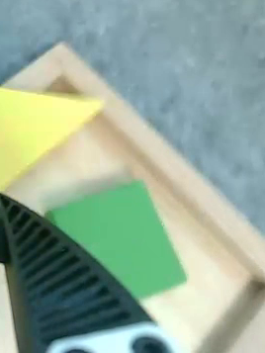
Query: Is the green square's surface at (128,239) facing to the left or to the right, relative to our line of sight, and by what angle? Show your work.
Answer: Normal (right, down, forward): (0.40, -0.27, -0.88)
Result: to the right by 23°
